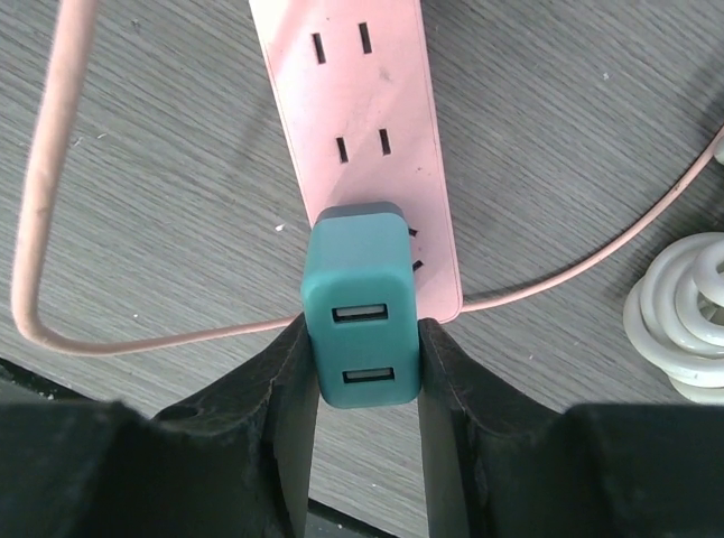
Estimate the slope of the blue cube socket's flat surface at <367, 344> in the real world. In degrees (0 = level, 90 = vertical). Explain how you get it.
Normal (right, down, forward): x=-0.02, y=0.42, z=-0.91
Up: x=-0.08, y=0.47, z=-0.88
Result: 5 degrees
